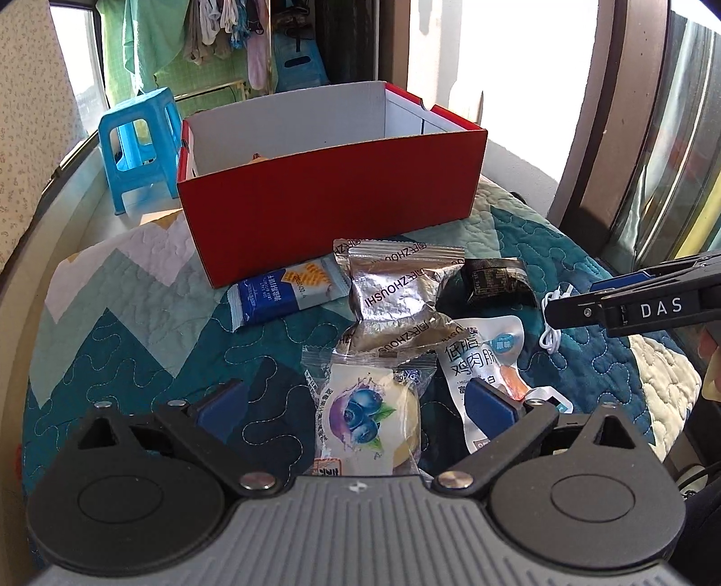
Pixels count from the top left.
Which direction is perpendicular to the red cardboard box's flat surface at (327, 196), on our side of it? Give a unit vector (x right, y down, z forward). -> (0.41, 0.70, -0.59)
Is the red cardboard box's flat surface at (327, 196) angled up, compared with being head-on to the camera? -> No
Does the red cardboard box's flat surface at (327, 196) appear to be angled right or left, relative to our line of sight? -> Right
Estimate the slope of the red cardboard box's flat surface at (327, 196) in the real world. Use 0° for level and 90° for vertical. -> 87°
